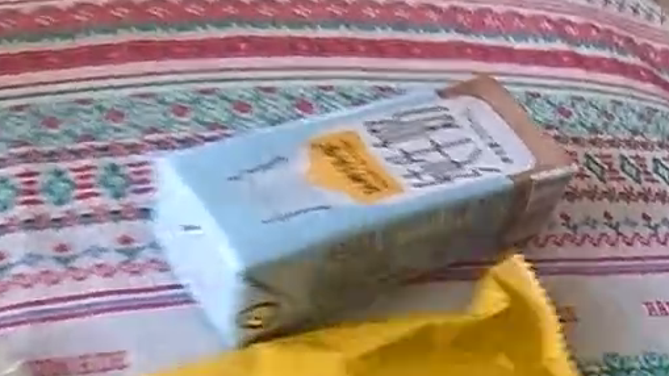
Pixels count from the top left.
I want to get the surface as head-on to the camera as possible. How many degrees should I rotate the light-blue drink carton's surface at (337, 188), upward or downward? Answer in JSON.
{"turn": "down", "degrees": 46}
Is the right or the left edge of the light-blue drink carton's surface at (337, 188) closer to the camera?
left
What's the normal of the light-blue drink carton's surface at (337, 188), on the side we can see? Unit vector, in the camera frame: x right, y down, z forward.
[0.19, -0.71, -0.68]
